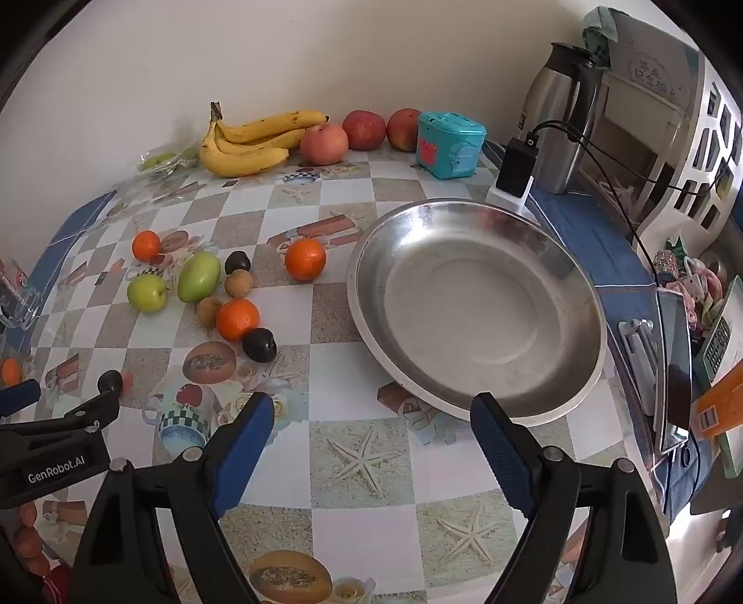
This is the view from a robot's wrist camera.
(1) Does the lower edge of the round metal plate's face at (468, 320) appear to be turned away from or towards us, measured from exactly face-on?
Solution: Towards
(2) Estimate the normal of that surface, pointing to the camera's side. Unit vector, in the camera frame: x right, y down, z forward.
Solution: x=0.01, y=-0.60, z=-0.80
